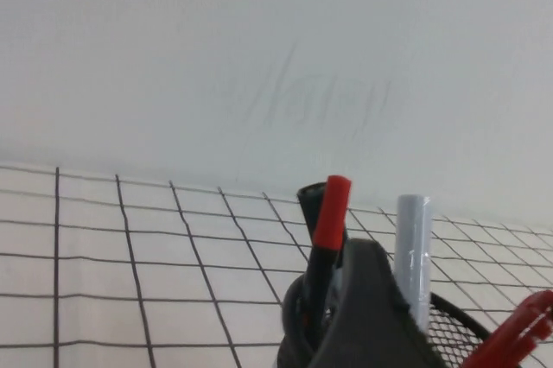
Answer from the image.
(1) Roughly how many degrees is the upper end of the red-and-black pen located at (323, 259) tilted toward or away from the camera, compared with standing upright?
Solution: Away by 21°
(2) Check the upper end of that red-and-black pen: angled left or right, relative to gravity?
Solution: Left
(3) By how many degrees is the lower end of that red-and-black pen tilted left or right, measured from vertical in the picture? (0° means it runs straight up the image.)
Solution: Left by 11°
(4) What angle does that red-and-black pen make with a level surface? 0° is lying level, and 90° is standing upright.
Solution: 67°
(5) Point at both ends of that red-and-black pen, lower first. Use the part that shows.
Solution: (305, 347) and (339, 175)
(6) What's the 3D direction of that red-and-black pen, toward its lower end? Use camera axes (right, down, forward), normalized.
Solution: [-0.20, 0.98, -0.02]
